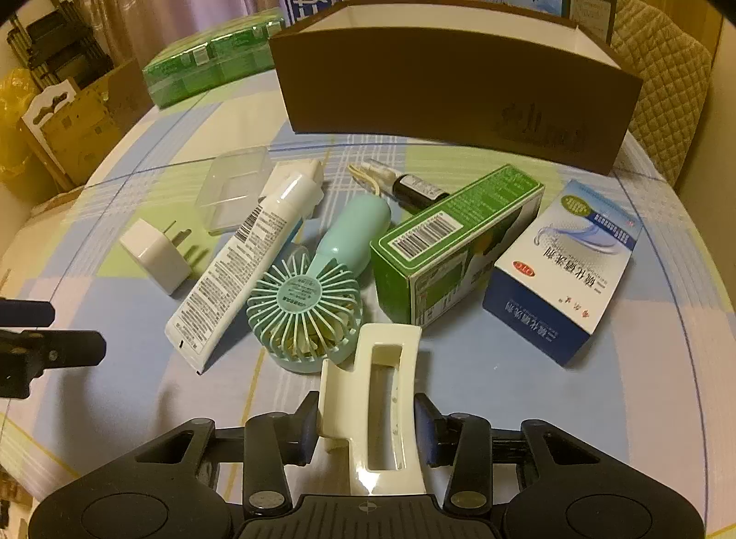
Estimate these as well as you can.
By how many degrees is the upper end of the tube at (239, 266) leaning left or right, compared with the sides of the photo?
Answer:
36° right
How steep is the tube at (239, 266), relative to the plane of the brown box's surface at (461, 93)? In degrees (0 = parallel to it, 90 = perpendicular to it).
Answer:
54°
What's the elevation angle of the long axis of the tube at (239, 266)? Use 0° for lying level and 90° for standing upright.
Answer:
22°
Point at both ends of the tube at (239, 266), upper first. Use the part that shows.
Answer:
(309, 177) and (178, 360)
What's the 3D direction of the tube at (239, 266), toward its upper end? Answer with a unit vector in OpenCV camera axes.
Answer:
(0.63, -0.78, 0.05)
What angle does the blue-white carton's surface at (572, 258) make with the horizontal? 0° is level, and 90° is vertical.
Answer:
1°
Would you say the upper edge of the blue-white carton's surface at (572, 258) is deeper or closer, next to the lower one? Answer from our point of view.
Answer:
Deeper
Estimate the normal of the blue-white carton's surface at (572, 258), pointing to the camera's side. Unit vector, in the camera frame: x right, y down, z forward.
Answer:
(-0.10, -0.62, -0.78)
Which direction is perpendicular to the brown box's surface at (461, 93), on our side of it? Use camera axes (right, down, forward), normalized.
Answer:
(-0.26, 0.80, -0.55)
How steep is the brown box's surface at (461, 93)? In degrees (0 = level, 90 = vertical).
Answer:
88°
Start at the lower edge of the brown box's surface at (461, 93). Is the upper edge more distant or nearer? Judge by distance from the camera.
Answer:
Nearer
